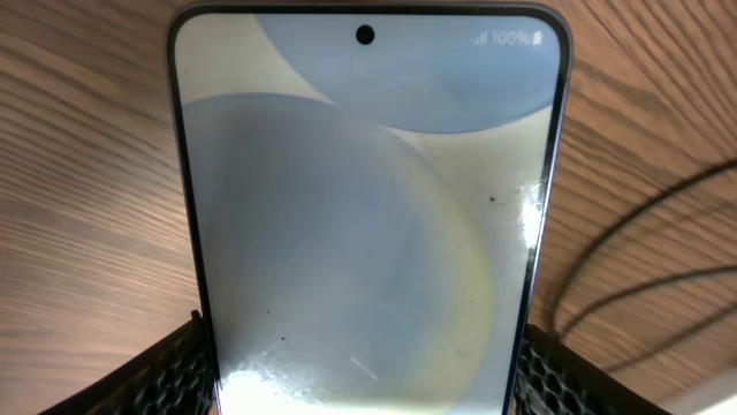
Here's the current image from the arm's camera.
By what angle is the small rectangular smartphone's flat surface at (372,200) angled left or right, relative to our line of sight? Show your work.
Normal (right, down, forward): x=-0.02, y=0.32, z=-0.95
Result: Left by 1 degree.

